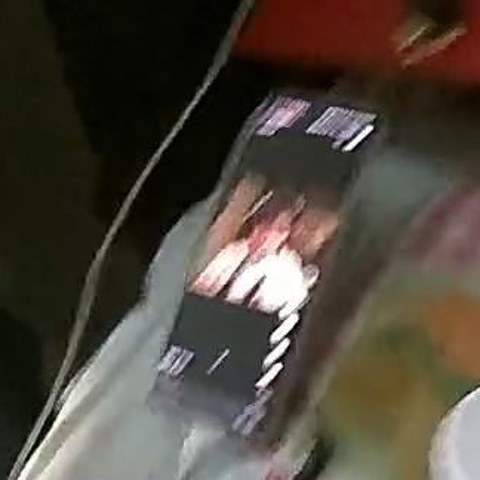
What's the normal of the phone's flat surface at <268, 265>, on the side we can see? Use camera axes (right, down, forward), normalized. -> [-0.43, -0.41, -0.81]
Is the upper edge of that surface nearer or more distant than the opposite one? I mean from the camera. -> More distant
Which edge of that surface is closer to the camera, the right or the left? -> Right
